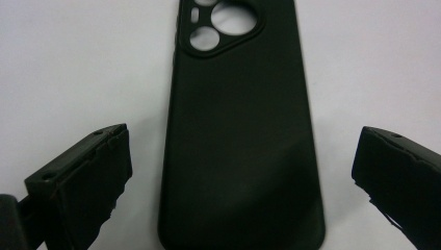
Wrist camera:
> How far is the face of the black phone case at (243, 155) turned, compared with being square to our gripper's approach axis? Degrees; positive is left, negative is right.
-2
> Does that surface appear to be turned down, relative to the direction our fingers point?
No
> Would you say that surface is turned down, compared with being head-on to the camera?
No
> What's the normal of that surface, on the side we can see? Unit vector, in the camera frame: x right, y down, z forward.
(0.03, -0.31, -0.95)
